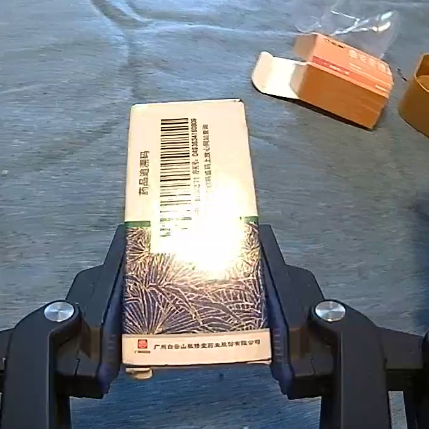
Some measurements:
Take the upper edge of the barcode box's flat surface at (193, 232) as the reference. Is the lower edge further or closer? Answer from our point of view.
Closer.
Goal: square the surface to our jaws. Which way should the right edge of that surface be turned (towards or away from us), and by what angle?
Turn it 1° away from us.
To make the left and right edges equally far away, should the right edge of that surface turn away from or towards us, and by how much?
0°.
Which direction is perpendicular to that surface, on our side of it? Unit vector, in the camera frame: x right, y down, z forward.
[0.05, -0.37, -0.93]
